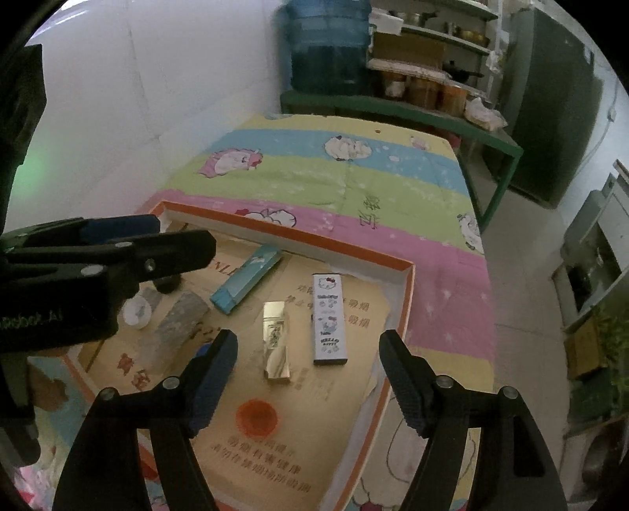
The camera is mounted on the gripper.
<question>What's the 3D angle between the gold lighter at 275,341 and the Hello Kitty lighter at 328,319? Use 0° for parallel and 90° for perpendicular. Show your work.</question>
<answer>Ends: lower 279,381; upper 272,301
Axis, upper to lower (right, down, forward): x=0.15, y=0.79, z=-0.59
Other ends: upper 326,273; lower 330,364
Other axis, lower to upper: x=-0.01, y=-0.76, z=0.65
Result: 9°</answer>
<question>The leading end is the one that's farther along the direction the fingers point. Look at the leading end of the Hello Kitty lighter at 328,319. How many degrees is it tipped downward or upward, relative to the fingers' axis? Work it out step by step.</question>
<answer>Ends: upper 326,273; lower 330,364
Axis, lower to upper (right, down, forward): x=-0.01, y=-0.76, z=0.65
Fingers: x=-0.02, y=-0.20, z=0.98
Result: 37° upward</answer>
